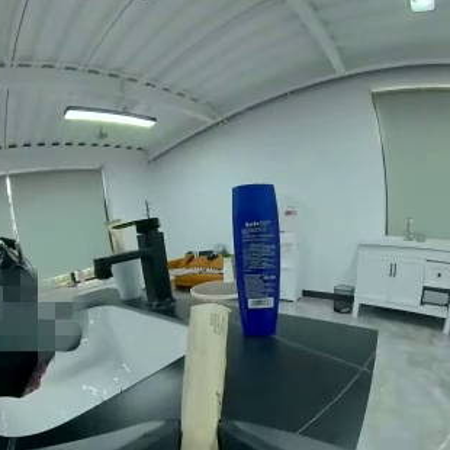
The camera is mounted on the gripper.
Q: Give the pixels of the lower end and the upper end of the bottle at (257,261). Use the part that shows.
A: (260,336) and (251,184)
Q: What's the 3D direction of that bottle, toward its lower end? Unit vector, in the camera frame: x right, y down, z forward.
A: (0.10, 0.99, -0.10)
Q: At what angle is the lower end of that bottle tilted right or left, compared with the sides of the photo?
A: 3° right
